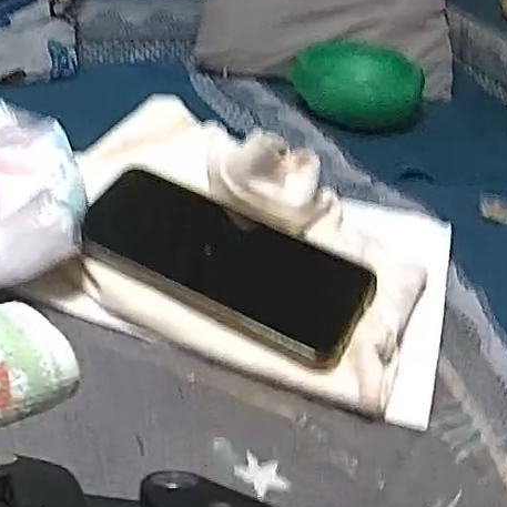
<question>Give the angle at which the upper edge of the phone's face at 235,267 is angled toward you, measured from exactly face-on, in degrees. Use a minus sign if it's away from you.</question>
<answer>-45</answer>
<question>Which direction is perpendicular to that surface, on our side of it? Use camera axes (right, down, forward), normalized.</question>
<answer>(0.15, -0.72, -0.68)</answer>
